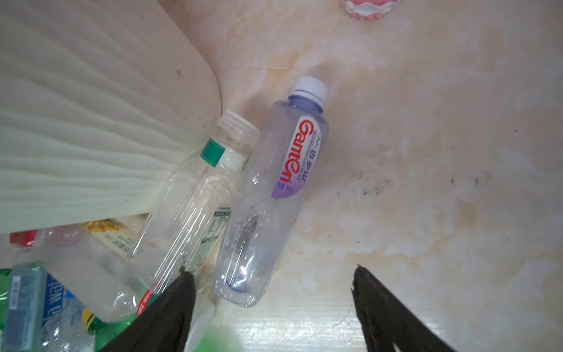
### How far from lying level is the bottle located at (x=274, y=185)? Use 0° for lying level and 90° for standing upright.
3 deg

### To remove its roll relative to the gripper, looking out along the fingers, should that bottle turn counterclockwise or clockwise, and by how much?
turn it counterclockwise by 24 deg

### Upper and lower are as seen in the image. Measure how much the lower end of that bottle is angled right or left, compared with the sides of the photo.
left by 21 deg

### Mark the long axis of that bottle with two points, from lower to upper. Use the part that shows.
(x=229, y=300) and (x=315, y=78)

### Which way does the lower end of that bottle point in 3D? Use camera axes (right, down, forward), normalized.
(-0.38, 0.92, 0.05)

